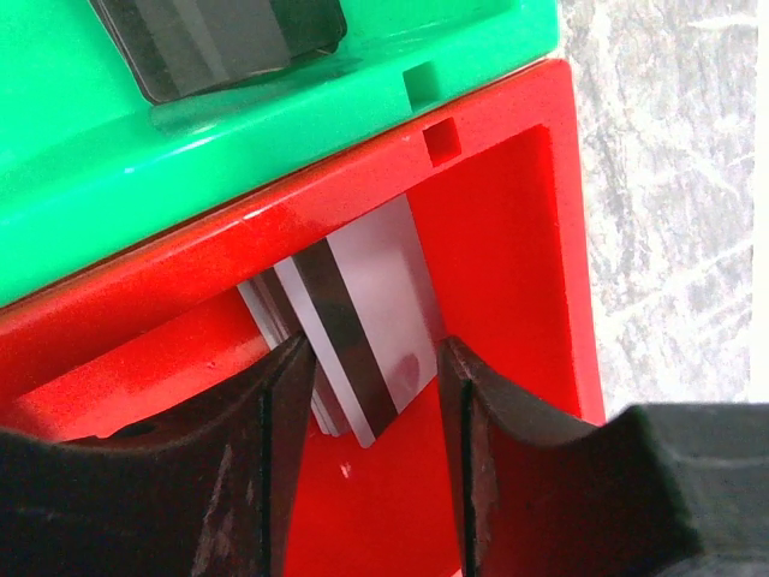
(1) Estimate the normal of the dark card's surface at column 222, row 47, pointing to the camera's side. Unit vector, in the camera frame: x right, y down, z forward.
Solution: [0.48, 0.25, -0.84]
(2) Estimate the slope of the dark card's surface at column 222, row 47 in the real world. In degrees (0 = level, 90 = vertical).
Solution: 3 degrees
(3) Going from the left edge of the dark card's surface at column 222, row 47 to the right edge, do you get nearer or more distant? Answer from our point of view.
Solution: more distant
